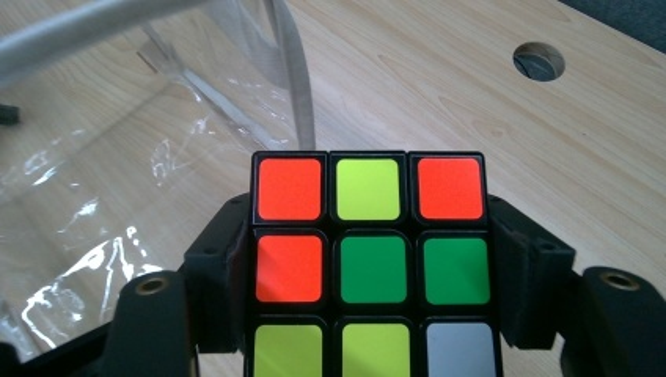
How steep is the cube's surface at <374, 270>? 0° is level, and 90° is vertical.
7 degrees
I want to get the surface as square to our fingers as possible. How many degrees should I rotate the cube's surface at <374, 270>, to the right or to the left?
Turn it to the right by 1 degree
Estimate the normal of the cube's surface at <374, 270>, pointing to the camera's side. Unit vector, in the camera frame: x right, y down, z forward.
[0.00, -0.25, -0.97]
